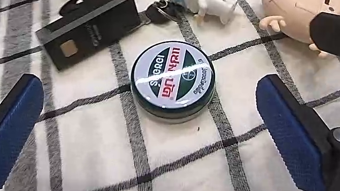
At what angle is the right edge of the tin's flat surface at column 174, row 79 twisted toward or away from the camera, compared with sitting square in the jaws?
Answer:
5 degrees toward the camera
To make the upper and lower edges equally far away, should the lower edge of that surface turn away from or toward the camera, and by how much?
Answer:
turn it 30 degrees away from the camera
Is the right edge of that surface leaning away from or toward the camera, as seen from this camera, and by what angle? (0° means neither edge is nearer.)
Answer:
0 degrees
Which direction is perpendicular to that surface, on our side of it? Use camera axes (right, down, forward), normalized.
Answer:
x=-0.01, y=-0.45, z=-0.90
